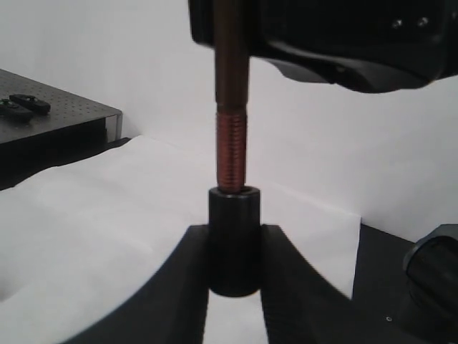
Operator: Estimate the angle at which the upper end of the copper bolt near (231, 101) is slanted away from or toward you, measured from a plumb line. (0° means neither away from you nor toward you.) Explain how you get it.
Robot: Ends: upper (229, 0); lower (233, 193)
Axis, lower to upper (right, down, forward): (-0.02, -0.94, -0.33)
Up: (0.20, -0.88, -0.43)
Result: 6° away
